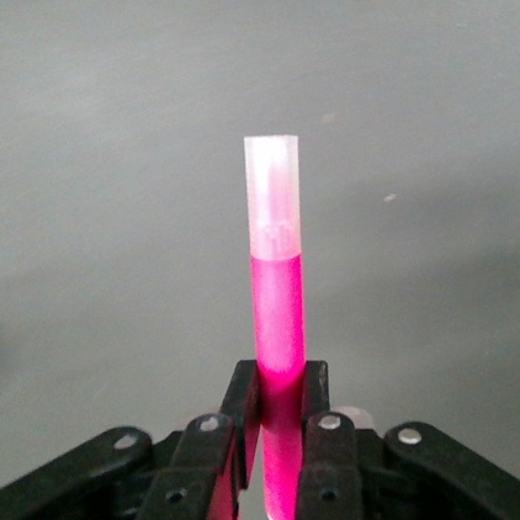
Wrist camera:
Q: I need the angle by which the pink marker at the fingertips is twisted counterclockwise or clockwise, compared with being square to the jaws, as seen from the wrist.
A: counterclockwise by 1 degree
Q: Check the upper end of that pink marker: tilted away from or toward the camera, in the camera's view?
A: toward
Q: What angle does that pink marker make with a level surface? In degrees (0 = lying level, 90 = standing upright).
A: 2 degrees
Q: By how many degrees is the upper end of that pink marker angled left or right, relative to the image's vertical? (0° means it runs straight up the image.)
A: left by 3 degrees
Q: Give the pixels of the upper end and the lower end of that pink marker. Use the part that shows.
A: (270, 136) and (287, 519)
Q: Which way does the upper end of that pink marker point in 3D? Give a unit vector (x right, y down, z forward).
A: (-0.05, -0.97, -0.22)
